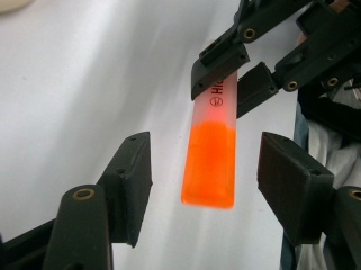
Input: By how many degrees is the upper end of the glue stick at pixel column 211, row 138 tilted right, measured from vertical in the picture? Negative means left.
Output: 6
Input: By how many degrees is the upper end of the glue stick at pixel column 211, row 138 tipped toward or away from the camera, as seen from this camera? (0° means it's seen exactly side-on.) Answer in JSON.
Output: {"direction": "away", "degrees": 30}
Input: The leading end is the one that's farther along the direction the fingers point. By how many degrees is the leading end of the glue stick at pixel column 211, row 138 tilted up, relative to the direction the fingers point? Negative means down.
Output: 45
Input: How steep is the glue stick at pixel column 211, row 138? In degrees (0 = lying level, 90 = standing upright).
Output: 11°
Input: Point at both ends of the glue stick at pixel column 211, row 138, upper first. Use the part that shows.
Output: column 219, row 71 and column 204, row 206
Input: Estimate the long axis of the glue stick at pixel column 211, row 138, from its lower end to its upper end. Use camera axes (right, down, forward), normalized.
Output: x=0.16, y=-0.87, z=0.46
